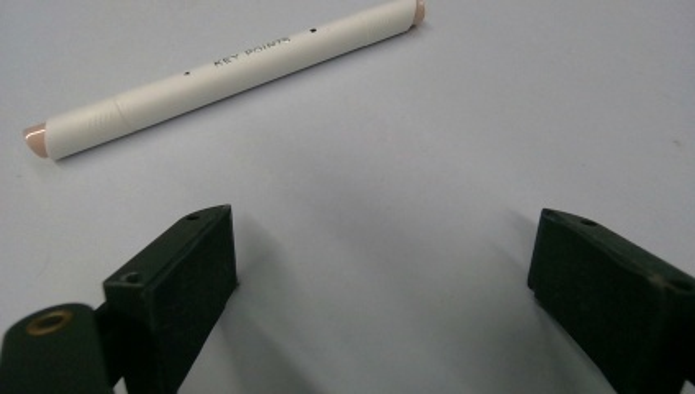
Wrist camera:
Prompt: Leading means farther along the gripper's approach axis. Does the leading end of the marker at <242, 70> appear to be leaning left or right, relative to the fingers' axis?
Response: Right.

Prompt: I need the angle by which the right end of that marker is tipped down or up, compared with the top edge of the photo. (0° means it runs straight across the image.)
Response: 20 deg up.

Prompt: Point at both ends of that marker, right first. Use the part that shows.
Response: <424, 5> and <30, 147>

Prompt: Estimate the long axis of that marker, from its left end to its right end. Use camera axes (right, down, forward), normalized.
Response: (0.88, -0.42, 0.22)

